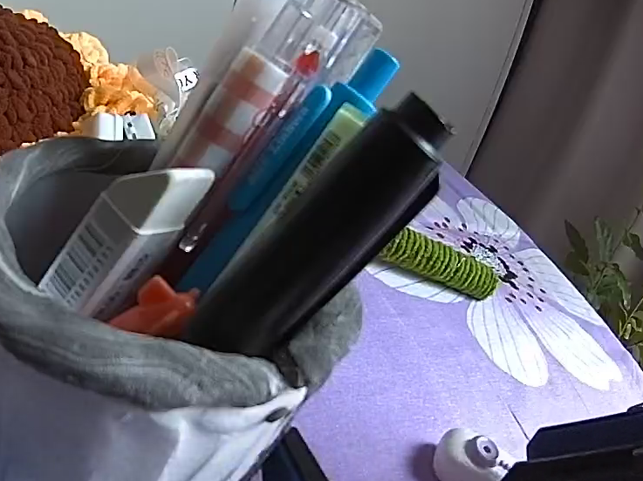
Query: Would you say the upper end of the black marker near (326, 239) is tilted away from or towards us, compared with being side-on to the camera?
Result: Towards.
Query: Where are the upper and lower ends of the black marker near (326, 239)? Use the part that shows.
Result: (436, 114) and (208, 361)
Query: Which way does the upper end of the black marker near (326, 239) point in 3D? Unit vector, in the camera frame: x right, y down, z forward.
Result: (0.68, -0.72, -0.17)
